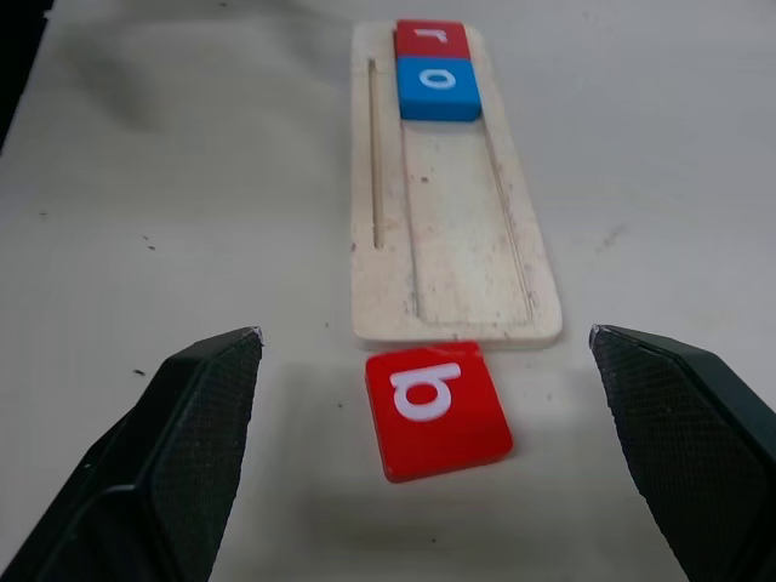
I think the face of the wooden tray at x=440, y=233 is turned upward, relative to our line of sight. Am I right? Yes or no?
yes
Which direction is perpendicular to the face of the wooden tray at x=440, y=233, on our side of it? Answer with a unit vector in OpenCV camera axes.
(0.06, -0.56, -0.83)
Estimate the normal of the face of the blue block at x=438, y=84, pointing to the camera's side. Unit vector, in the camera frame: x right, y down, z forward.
(0.07, -0.57, -0.82)
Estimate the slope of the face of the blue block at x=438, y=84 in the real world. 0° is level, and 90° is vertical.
1 degree
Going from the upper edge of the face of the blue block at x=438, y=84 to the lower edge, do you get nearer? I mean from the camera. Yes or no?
yes
